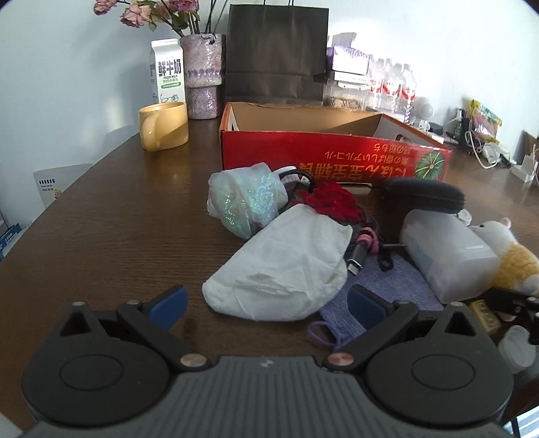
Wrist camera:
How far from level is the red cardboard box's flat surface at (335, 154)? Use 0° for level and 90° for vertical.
88 deg

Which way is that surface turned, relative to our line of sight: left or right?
right

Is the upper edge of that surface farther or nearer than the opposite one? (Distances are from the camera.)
nearer

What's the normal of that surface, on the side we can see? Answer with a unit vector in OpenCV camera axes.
[0.11, 0.60, -0.79]

